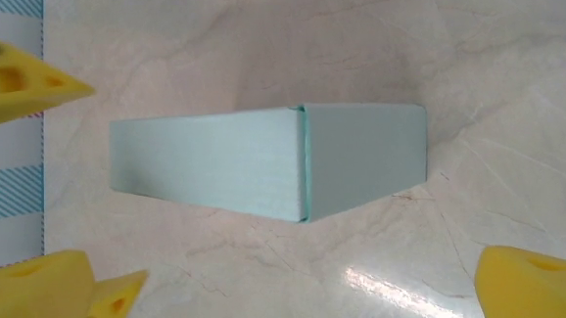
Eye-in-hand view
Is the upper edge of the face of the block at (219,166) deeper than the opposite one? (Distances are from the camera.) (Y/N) N
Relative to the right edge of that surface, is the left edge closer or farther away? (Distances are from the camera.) Farther away.
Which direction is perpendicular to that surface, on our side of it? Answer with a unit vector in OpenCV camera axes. [-0.66, 0.10, -0.74]
